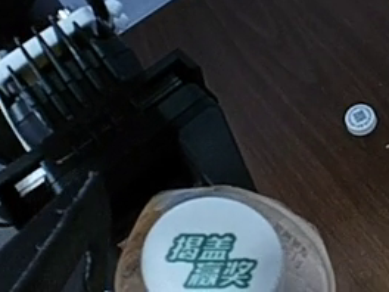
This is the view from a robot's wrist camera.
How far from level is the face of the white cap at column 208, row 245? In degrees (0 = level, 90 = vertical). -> 22 degrees.
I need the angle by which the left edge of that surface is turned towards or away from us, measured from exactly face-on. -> 4 degrees away from us.
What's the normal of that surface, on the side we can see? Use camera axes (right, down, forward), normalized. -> [-0.10, -0.29, -0.95]
